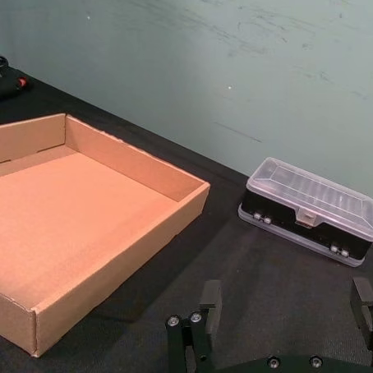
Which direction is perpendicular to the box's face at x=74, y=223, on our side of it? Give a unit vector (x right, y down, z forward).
x=0.20, y=-0.83, z=-0.52
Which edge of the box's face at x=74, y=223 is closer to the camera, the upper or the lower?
The lower edge
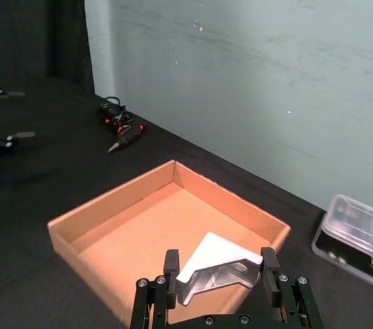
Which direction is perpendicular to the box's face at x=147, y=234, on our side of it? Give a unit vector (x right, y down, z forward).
x=0.12, y=-0.83, z=-0.54
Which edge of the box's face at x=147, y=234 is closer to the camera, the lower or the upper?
The lower edge
